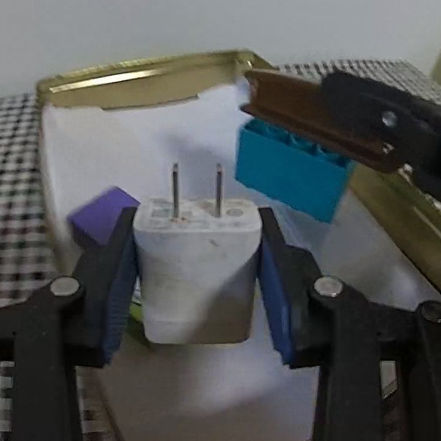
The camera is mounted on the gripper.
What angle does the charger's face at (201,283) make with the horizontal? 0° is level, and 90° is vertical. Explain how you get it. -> Normal (right, down, forward): [0.02, 0.49, -0.87]
Up: [0.07, -0.63, -0.77]
Result: 68°
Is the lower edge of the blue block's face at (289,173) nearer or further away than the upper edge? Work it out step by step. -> Normal (right, down, forward): [-0.49, 0.57, -0.66]
Result: further away
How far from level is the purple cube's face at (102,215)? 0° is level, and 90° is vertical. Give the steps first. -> Normal (right, down, forward): [0.12, -0.64, -0.76]
Up: [0.07, -0.63, -0.77]
Result: 3°
